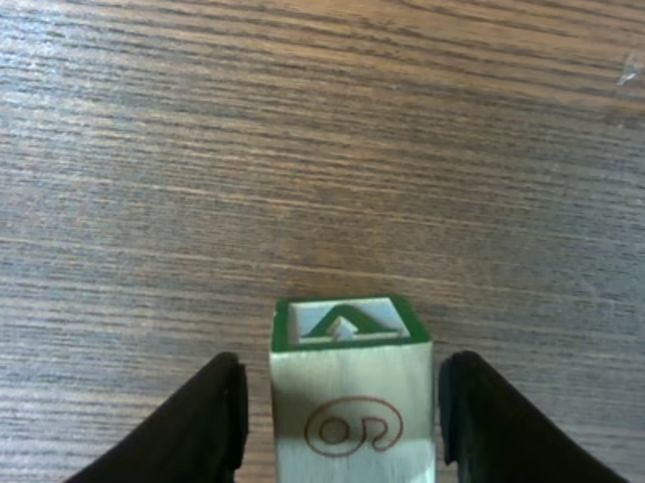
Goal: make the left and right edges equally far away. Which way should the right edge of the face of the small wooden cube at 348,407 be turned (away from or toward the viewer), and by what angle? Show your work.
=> Normal (right, down, forward): x=0.03, y=0.15, z=-0.99
Result: turn it toward the viewer by 5 deg
